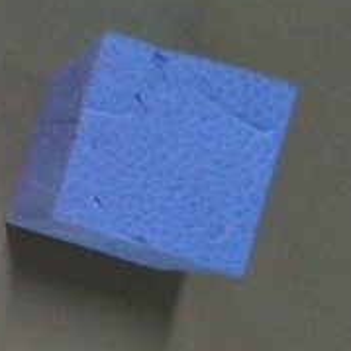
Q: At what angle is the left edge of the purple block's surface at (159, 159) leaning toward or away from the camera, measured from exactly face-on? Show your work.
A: Normal (right, down, forward): (0.44, -0.04, -0.90)
Result: 25 degrees toward.
